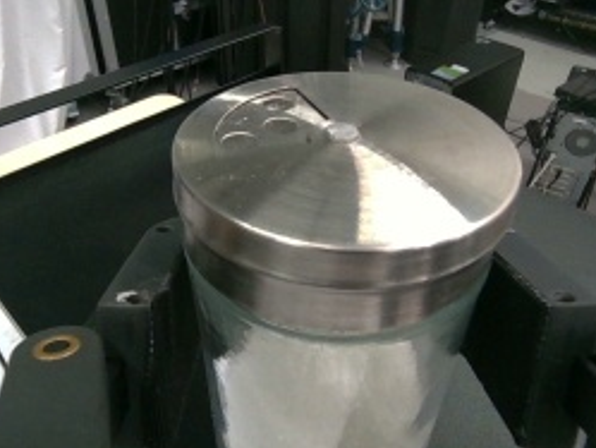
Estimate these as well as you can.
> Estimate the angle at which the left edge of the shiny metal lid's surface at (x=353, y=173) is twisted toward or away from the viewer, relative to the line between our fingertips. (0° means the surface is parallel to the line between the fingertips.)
1 degree toward the viewer
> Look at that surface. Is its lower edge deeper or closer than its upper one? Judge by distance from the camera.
closer
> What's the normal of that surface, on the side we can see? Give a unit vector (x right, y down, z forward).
x=0.05, y=-0.73, z=-0.68
